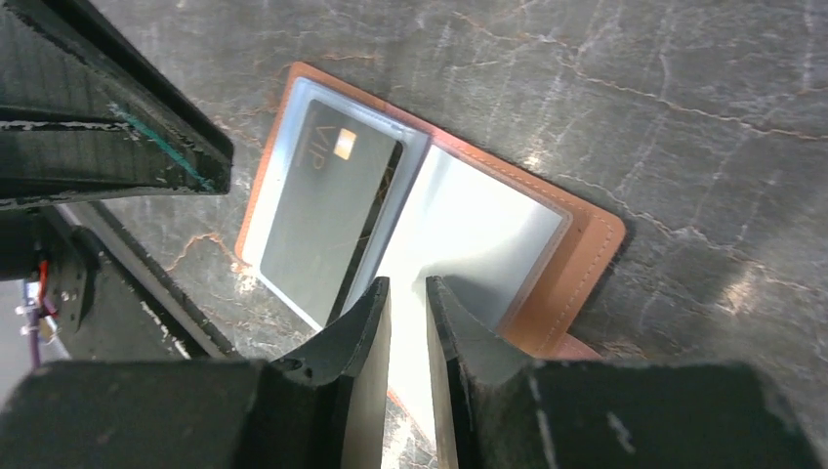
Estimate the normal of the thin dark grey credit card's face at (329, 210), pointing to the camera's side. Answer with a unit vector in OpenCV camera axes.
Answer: [-0.53, 0.04, -0.85]
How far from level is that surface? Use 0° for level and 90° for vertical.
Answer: 1°.
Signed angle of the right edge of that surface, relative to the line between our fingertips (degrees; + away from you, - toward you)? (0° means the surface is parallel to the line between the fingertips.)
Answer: -32
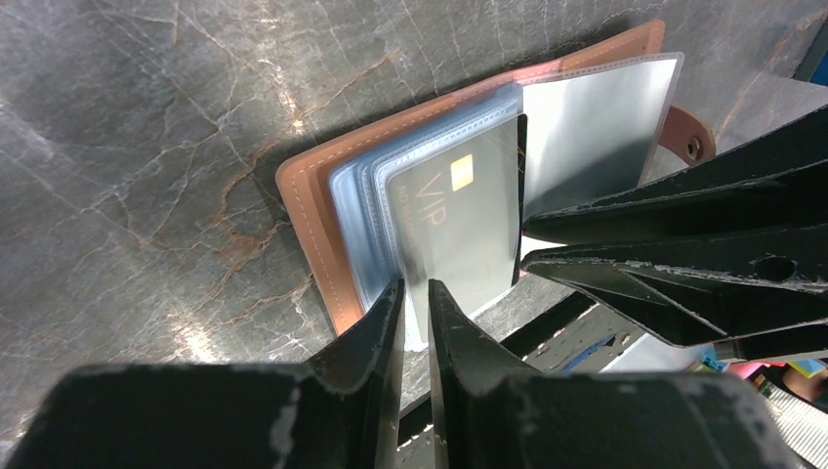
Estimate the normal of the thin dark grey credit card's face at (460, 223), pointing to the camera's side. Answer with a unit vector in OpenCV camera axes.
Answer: [0.55, 0.49, -0.68]
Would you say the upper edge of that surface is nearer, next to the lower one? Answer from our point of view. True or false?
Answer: True.
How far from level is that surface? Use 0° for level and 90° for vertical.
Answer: 1°.
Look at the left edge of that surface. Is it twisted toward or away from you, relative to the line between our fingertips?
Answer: Toward.
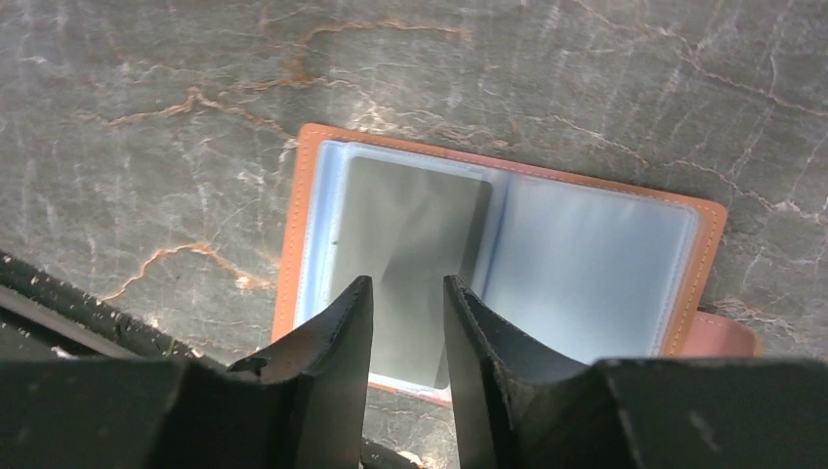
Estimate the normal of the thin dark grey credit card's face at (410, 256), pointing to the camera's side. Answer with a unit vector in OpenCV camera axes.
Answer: [-0.16, 0.24, -0.96]
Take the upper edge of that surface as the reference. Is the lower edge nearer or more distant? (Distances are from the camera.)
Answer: More distant.
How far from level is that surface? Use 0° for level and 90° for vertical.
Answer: 4°.
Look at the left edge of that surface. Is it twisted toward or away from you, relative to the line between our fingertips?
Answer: Away.
